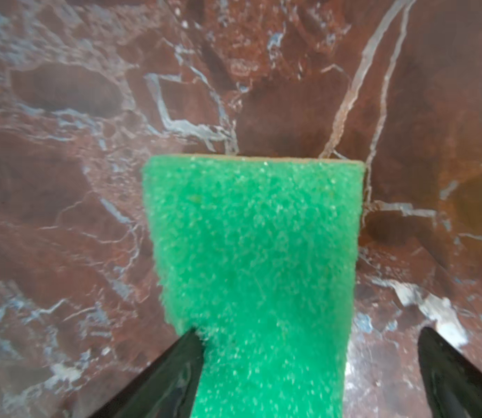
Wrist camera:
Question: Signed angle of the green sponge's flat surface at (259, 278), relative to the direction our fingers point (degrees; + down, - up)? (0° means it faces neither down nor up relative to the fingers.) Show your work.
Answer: Normal (right, down, forward): [-0.27, 0.26, -0.93]
Fingers: [0.24, -0.45, 0.86]
Result: -12

